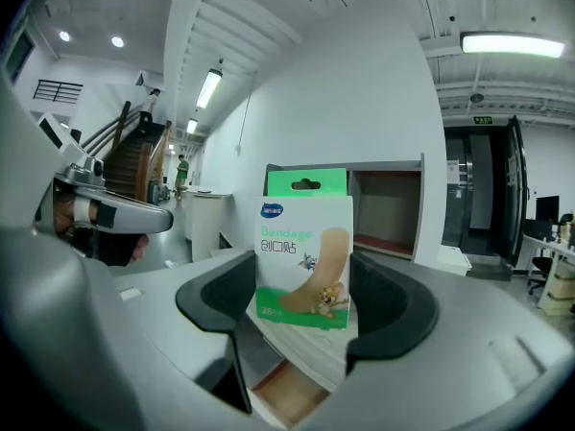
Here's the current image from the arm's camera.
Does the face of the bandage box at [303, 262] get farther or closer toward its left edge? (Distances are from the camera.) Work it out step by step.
Normal (right, down, forward): [-0.25, 0.09, -0.96]
Result: Farther
